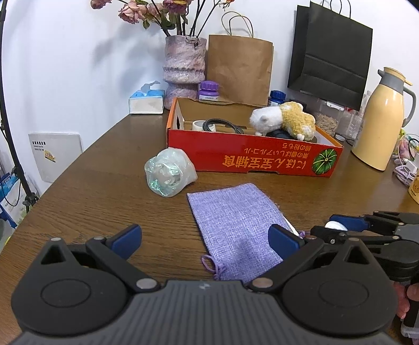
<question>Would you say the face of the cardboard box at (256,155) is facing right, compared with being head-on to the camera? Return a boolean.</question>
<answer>true</answer>
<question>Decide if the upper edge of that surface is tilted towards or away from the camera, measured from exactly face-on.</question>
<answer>towards the camera</answer>
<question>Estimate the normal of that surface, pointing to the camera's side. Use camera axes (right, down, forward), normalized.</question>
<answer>(0.10, 0.59, -0.80)</answer>
